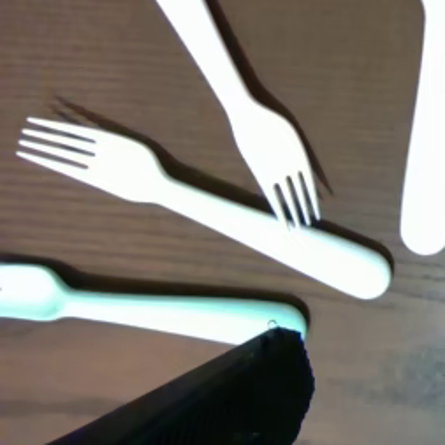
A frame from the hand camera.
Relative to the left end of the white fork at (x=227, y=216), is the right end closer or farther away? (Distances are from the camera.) Closer
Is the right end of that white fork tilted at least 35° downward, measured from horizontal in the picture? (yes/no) No
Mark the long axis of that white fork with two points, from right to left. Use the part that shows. (x=386, y=287) and (x=22, y=126)
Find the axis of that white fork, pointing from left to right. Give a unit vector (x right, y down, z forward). (0.81, 0.43, -0.39)
